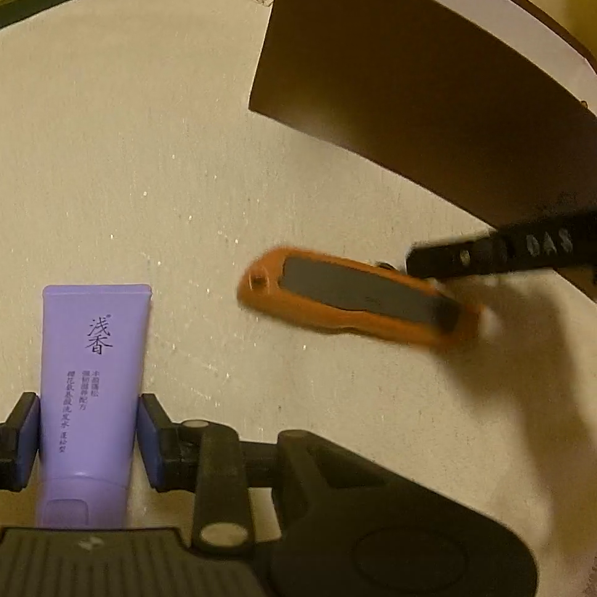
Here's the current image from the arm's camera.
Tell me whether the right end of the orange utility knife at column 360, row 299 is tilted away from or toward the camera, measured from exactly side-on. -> away from the camera
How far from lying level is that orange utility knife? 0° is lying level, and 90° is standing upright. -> 1 degree
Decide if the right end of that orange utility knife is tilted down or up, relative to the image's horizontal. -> down
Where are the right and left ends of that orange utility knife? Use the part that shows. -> column 477, row 328 and column 241, row 272
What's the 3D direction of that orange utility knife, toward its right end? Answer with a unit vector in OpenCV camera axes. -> [0.93, 0.19, 0.30]
